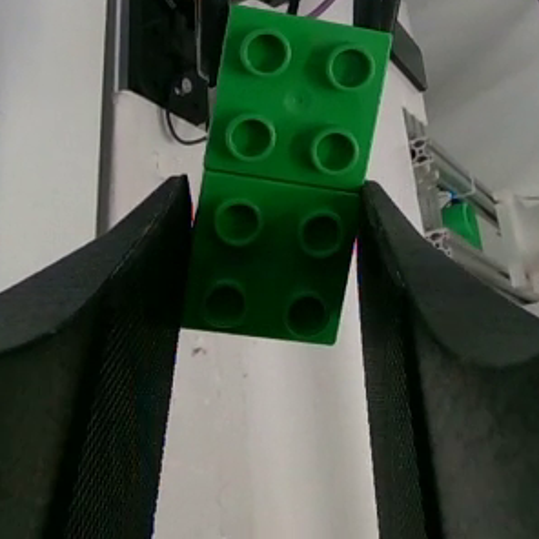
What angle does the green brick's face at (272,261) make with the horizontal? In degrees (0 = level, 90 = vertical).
63°
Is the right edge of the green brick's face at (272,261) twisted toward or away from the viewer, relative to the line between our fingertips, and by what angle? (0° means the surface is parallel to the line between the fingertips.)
Away from the viewer by 5°
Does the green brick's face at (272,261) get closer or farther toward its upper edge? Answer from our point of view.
Closer
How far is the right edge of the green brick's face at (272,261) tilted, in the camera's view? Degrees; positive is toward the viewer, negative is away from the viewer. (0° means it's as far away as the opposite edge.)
-2
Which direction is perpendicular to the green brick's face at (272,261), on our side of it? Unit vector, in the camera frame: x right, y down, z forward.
[0.03, 0.31, -0.95]
